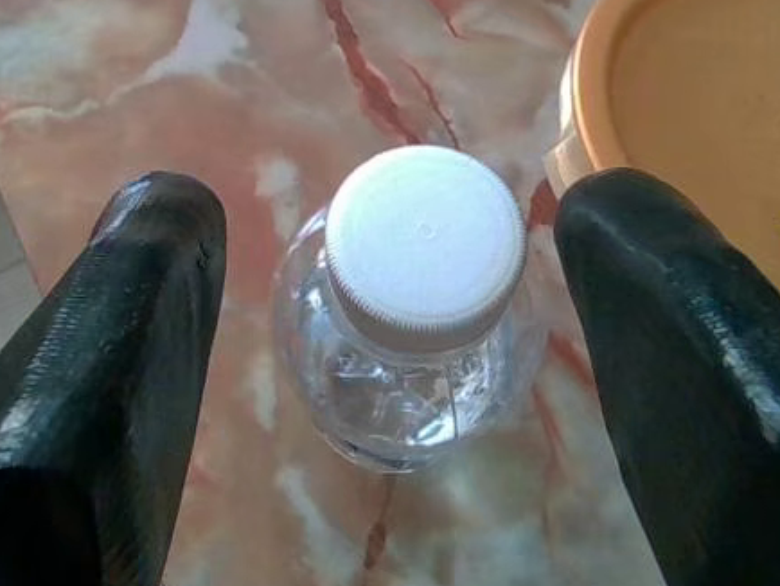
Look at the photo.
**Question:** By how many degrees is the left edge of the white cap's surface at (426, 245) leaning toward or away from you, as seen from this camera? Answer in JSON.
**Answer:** {"direction": "away", "degrees": 4}

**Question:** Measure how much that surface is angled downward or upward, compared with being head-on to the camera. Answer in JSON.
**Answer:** {"direction": "up", "degrees": 23}

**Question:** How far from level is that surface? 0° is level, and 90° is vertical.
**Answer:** 9 degrees

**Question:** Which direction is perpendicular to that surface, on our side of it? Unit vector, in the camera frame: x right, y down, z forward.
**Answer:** [-0.10, -0.33, -0.94]

